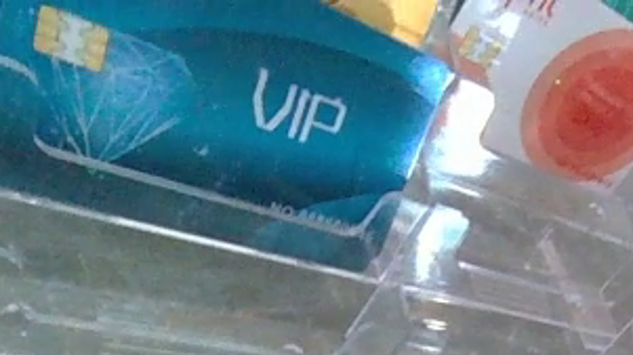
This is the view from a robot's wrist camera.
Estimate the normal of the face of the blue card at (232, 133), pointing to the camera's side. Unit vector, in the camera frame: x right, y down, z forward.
[0.33, 0.40, -0.85]
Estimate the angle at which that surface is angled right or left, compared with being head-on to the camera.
17° right
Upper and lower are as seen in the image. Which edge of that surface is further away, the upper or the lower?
lower
